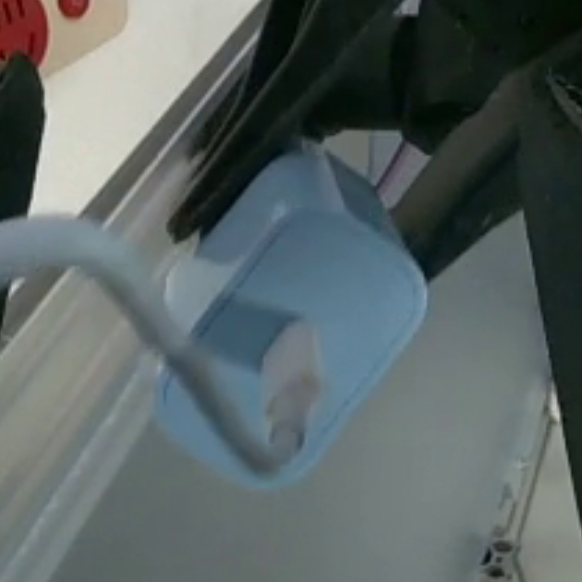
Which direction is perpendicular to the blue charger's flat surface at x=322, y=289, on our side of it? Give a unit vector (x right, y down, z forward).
x=0.10, y=0.29, z=-0.95
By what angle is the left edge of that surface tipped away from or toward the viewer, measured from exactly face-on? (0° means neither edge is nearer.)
8 degrees toward
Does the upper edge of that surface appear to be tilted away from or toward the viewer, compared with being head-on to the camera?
toward
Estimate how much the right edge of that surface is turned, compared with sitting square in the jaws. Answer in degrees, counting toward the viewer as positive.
-8
